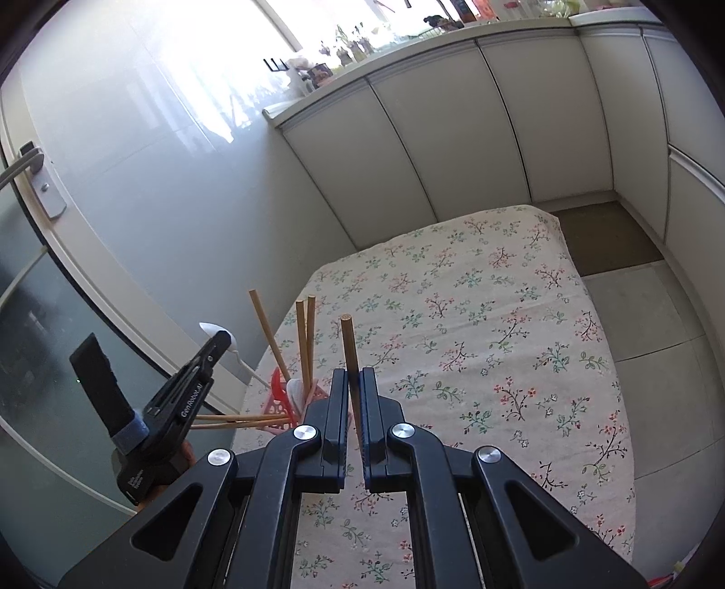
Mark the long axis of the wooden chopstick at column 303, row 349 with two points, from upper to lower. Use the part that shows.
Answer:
column 299, row 300 and column 308, row 397
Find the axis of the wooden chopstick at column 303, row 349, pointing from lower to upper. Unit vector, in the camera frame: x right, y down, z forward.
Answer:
x=0.01, y=-0.96, z=-0.28
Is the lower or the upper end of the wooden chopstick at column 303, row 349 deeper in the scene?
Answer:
The lower end
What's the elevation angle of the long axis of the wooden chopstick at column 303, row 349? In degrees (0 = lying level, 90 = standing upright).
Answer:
54°
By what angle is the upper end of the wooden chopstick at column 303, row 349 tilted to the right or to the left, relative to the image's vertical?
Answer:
To the left by 5°
